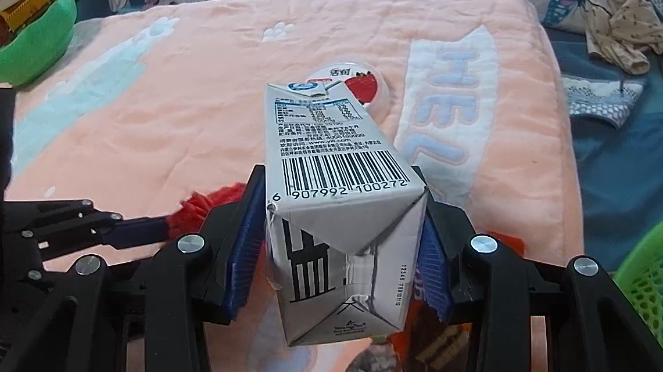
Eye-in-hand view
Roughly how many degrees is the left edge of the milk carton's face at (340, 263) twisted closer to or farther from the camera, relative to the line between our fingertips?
10 deg closer

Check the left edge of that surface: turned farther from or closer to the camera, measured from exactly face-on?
closer

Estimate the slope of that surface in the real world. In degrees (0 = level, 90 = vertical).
70 deg

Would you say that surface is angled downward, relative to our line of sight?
yes

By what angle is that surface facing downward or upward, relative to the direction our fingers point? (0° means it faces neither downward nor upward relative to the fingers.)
2 deg down

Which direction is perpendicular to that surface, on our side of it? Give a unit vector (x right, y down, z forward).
(0.17, 0.54, -0.83)

